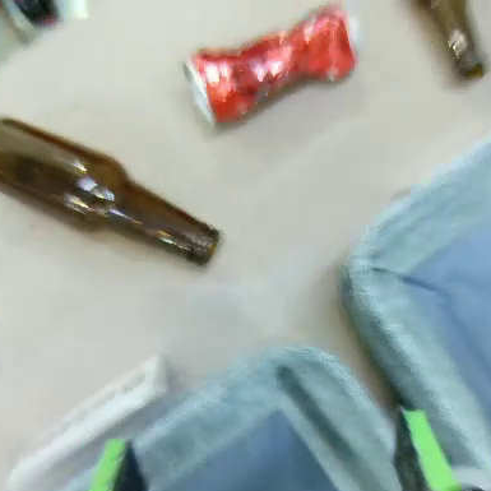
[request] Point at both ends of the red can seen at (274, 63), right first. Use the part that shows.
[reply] (356, 34) and (194, 97)
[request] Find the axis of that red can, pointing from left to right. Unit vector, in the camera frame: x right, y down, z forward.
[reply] [0.87, -0.47, 0.17]
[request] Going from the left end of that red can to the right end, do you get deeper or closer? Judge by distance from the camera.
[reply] deeper
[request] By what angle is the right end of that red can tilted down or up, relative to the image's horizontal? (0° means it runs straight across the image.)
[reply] up by 21°
